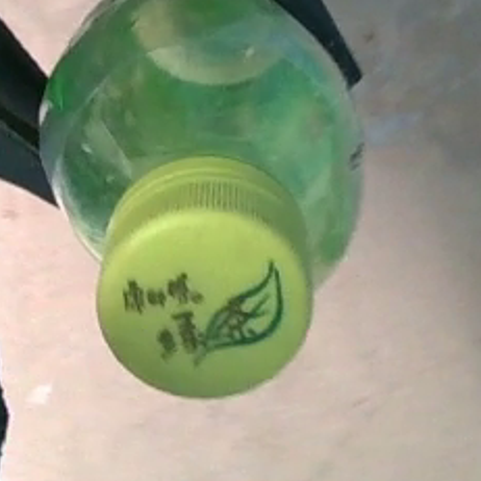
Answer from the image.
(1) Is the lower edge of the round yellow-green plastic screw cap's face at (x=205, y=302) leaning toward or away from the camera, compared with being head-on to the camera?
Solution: away
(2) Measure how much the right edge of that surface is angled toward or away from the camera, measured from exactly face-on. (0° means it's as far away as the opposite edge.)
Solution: 0 deg
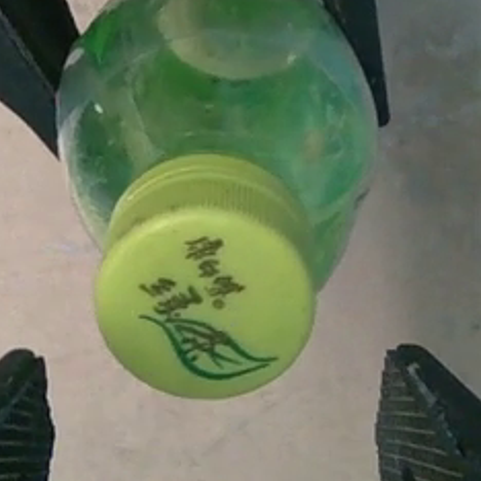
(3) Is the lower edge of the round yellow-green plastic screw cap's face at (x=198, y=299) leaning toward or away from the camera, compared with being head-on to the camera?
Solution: away
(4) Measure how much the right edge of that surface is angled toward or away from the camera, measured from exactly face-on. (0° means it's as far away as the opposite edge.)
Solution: toward by 3 deg
